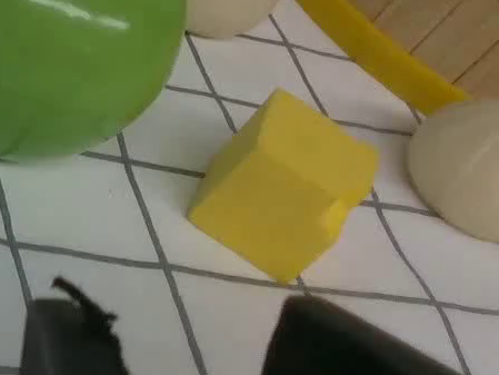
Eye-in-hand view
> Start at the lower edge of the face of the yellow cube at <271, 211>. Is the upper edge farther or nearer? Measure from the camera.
Nearer
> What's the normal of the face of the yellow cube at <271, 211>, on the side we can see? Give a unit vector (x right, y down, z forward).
(-0.18, 0.52, -0.83)
